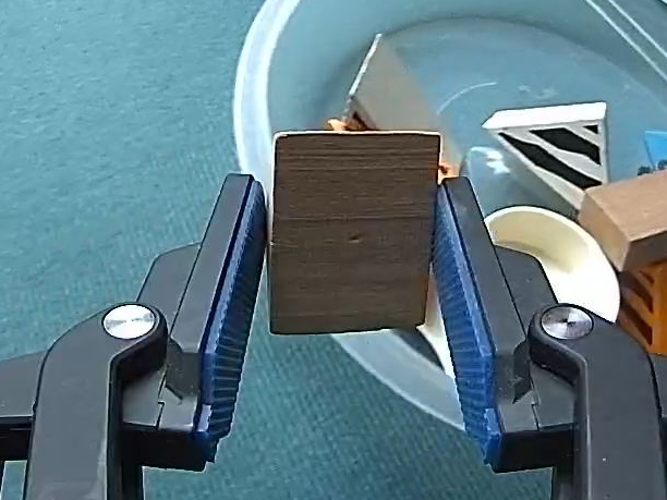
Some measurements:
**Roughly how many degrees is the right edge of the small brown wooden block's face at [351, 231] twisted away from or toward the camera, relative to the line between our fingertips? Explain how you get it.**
Normal (right, down, forward): [0.07, 0.40, -0.91]
Line between the fingertips: [1.00, 0.00, 0.00]
Result: 4 deg away.

